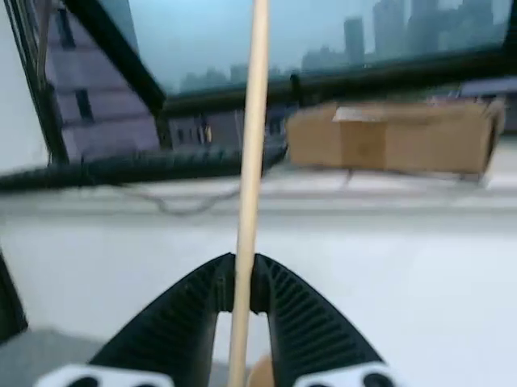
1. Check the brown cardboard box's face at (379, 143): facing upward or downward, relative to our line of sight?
Down
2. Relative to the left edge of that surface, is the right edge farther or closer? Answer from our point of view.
Closer
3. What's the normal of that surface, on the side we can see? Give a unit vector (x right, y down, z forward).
[-0.57, 0.30, -0.77]
